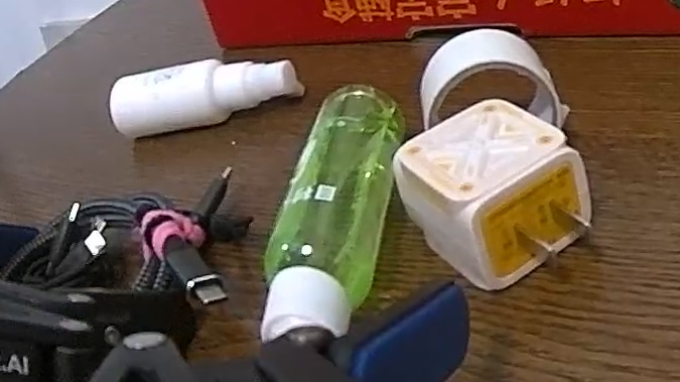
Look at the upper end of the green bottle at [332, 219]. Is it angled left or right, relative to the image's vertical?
Right
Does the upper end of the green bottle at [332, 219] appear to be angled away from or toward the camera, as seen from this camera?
Away
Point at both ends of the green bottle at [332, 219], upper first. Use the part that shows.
[374, 88] and [298, 352]
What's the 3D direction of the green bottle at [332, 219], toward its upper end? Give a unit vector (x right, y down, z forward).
(0.21, -0.64, 0.74)
